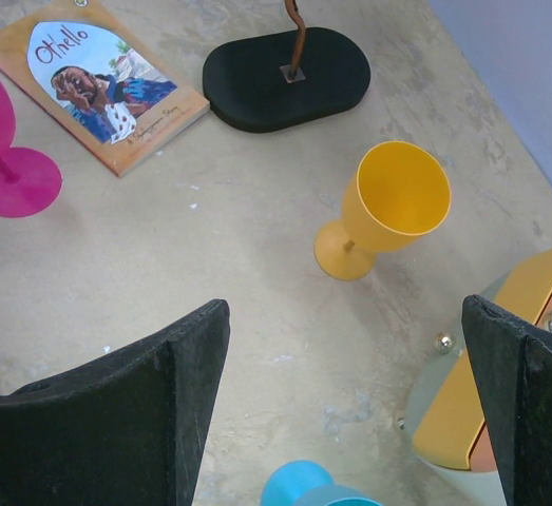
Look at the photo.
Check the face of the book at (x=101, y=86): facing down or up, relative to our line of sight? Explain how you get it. Normal (right, down, forward): (0.10, -0.26, -0.96)
Result: up
